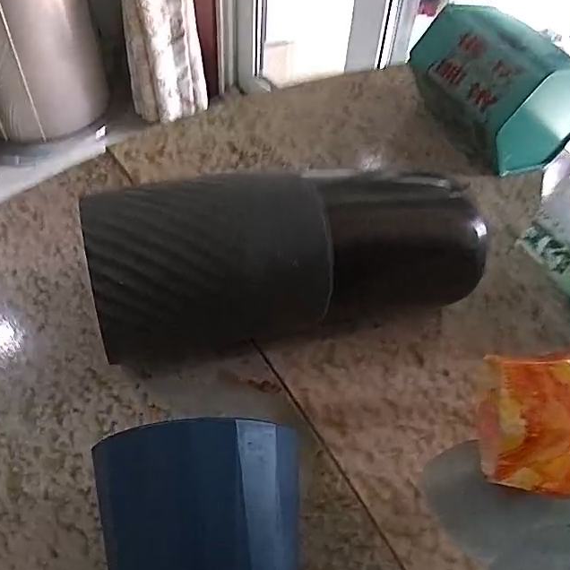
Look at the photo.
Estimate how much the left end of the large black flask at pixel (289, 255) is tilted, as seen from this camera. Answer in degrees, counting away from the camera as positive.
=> -23
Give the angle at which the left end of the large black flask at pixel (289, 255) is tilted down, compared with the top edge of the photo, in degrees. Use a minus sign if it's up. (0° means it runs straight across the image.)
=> 7
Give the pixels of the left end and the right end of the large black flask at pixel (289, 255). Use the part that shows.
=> (90, 291) and (490, 240)
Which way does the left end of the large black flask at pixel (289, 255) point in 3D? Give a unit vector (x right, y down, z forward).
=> [-0.94, 0.15, -0.32]
